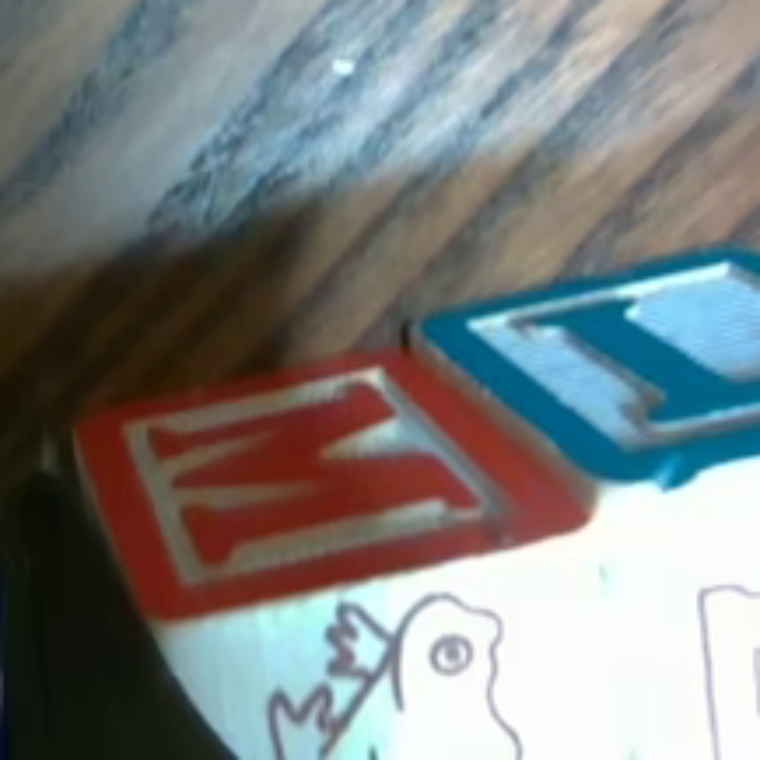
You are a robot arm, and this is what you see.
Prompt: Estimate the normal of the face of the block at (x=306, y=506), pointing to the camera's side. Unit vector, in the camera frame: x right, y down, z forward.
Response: x=-0.09, y=-0.88, z=-0.47

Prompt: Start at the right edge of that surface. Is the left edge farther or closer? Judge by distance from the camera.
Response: farther

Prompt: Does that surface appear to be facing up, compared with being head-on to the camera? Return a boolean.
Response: true

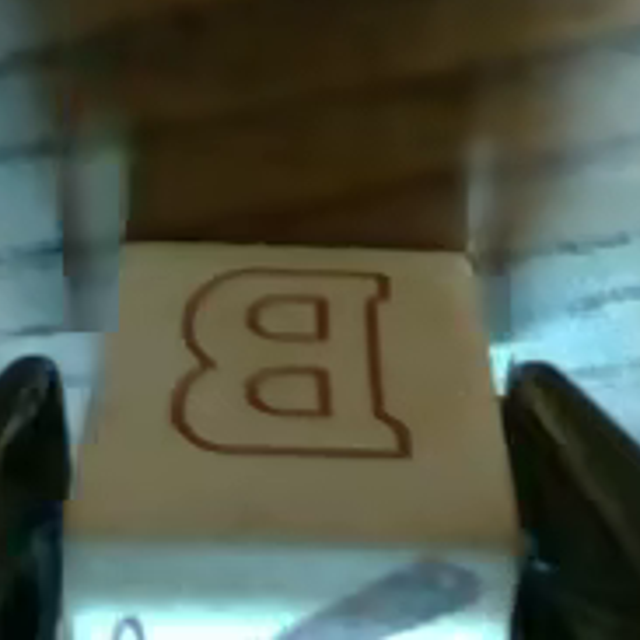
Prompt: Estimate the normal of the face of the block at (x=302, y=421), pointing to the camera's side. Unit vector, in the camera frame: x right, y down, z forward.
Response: x=0.07, y=-0.73, z=-0.68

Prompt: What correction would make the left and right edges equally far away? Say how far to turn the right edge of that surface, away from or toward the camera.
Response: turn it 5 degrees toward the camera

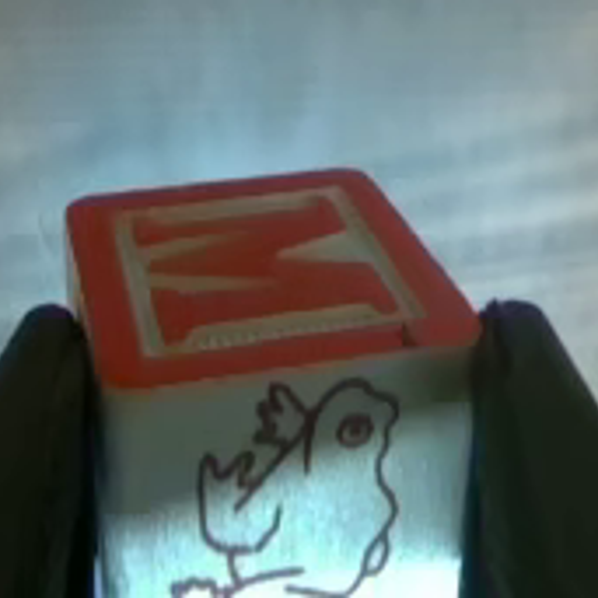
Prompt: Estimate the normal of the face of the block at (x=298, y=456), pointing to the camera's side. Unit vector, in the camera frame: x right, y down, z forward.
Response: x=0.24, y=0.44, z=-0.87

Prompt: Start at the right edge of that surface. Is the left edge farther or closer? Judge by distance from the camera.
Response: closer

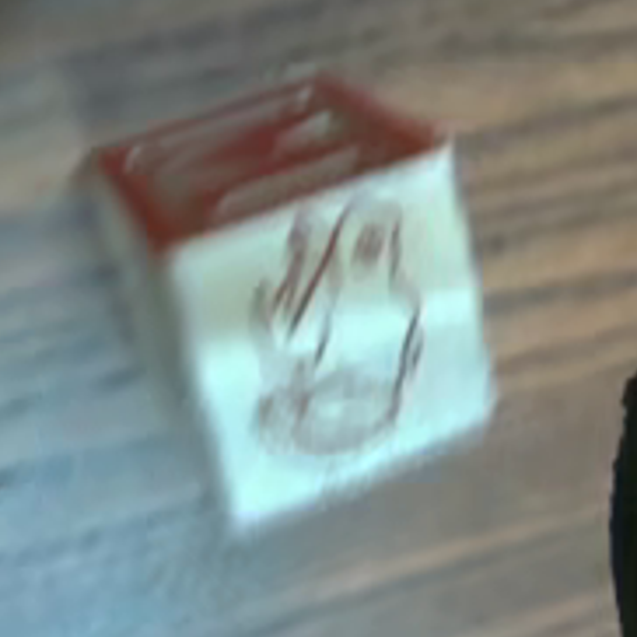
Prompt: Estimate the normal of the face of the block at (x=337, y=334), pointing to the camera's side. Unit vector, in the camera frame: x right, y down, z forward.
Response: x=0.38, y=0.40, z=-0.83

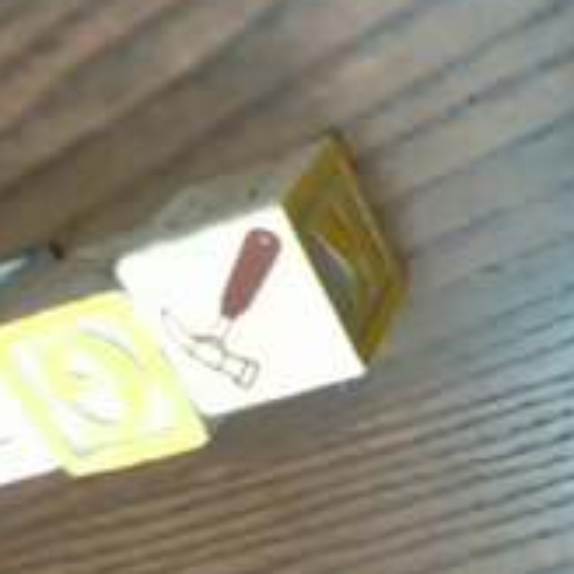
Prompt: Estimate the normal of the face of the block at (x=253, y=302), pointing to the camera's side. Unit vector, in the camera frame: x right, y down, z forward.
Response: x=-0.28, y=0.46, z=-0.84

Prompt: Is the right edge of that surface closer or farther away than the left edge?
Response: closer

